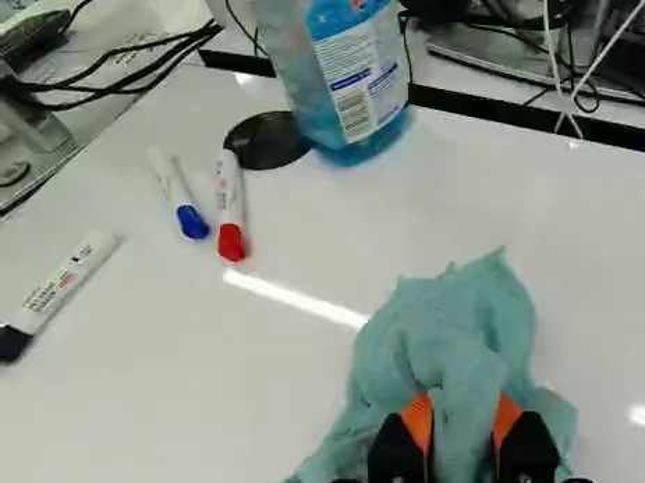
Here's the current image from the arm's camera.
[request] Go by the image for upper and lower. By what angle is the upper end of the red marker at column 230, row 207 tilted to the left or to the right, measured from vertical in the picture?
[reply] to the left by 2°
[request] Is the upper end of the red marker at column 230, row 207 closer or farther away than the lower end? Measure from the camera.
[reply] farther away
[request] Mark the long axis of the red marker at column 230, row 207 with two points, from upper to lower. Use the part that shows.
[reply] column 228, row 149 and column 232, row 261
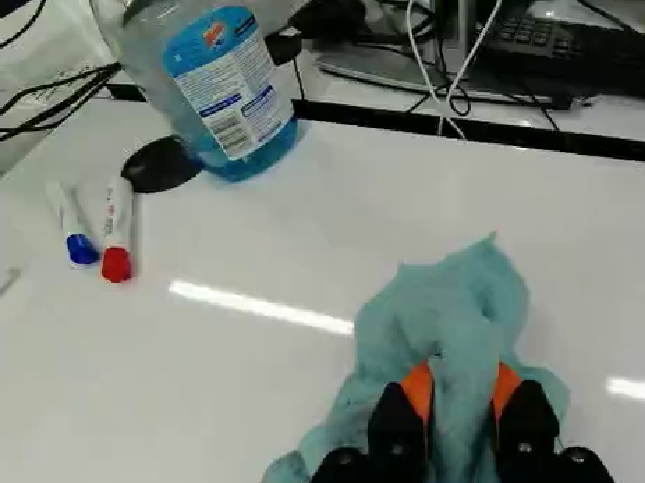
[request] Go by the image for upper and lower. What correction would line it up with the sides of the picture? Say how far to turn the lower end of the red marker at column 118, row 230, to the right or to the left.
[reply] turn it to the right by 2°
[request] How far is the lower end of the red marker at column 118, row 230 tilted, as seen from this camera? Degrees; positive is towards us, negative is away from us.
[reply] 46
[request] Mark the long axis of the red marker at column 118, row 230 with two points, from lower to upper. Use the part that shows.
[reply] column 116, row 282 and column 121, row 177
